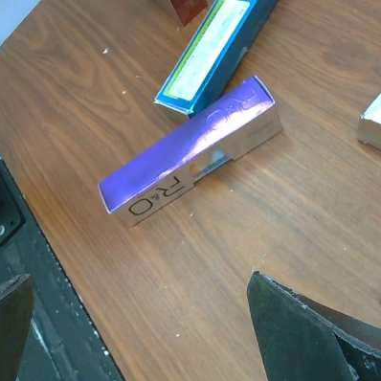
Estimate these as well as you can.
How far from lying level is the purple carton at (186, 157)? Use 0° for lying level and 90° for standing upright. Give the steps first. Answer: Ends: right (273, 97); left (107, 212)
Axis, left to right (right, down, forward): [0.83, -0.55, -0.11]
Up: [-0.34, -0.39, -0.85]
Result: 1 degree
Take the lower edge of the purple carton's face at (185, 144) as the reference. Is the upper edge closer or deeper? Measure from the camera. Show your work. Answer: Normal (right, down, forward): [-0.34, -0.38, -0.86]
Result: deeper
